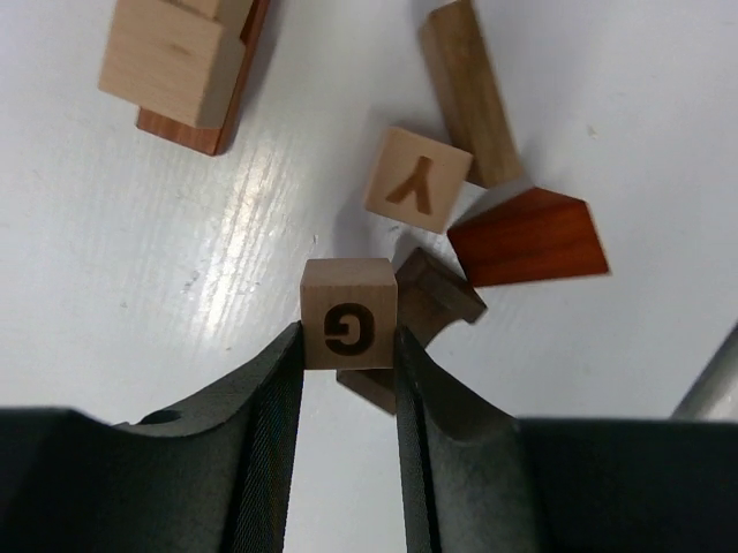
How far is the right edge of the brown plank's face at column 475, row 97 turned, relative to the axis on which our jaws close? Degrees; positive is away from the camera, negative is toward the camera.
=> 0
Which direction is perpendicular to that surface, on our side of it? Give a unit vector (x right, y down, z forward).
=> (-0.01, 0.31, -0.95)
